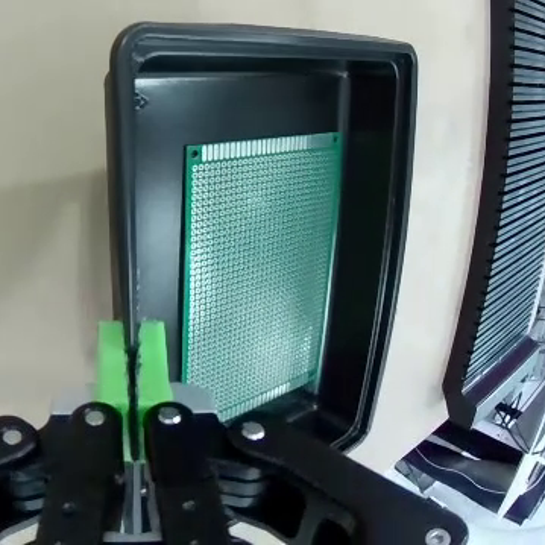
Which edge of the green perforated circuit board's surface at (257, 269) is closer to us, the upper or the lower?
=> The upper edge
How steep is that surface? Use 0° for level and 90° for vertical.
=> 3°
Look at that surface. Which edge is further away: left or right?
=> The right edge
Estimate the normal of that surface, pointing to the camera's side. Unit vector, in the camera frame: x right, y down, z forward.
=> x=0.65, y=0.34, z=-0.68
